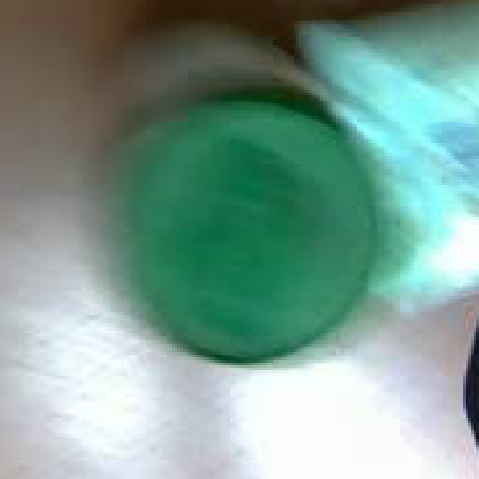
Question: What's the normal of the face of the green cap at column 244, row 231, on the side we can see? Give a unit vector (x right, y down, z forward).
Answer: (0.11, 0.39, -0.91)

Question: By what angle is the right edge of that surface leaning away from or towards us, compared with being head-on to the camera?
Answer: 7° away from us

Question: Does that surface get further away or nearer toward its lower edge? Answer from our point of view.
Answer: further away

